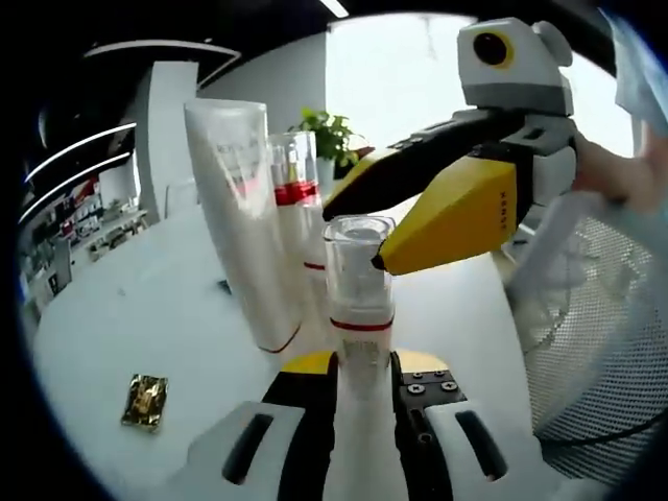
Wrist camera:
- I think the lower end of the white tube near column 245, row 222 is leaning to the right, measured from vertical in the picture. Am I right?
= yes
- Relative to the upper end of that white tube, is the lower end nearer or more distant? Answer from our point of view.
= more distant
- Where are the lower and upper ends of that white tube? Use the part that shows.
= column 289, row 349 and column 225, row 91
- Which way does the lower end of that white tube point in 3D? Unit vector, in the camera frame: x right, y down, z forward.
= x=0.15, y=0.91, z=0.38
